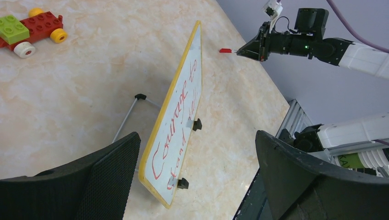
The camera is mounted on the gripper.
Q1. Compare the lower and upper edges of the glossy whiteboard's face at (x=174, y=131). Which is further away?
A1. The lower edge

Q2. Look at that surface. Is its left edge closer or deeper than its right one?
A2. Closer

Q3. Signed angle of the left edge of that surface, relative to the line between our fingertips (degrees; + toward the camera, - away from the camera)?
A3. 77

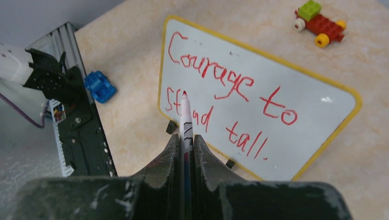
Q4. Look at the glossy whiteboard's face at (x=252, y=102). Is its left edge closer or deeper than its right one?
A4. Deeper

